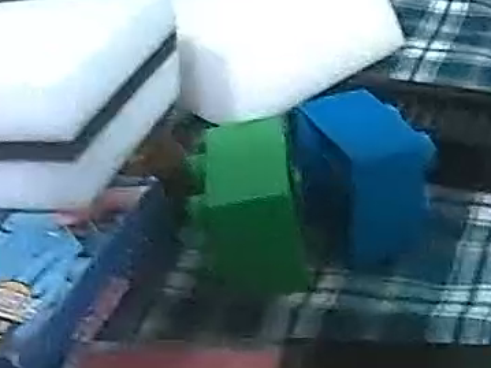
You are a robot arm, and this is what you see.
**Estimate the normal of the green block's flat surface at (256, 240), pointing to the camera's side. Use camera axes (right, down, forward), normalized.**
(0.06, 0.54, -0.84)

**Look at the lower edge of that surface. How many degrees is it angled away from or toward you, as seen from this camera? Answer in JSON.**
{"direction": "away", "degrees": 37}

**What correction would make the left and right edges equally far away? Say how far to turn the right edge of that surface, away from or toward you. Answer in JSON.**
{"turn": "toward", "degrees": 5}

